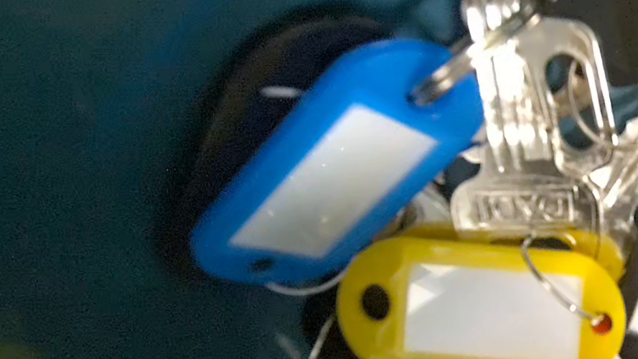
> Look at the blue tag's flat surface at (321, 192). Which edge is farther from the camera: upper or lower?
The lower edge.
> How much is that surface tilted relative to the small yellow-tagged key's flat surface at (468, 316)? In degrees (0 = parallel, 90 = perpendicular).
50 degrees.
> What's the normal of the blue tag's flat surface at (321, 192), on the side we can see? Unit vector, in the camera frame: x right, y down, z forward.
(0.02, 0.71, -0.70)
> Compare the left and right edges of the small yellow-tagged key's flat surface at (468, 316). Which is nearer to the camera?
The right edge.
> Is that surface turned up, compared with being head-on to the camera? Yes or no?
No.
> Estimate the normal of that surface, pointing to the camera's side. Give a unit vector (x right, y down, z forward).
(-0.52, 0.07, -0.85)
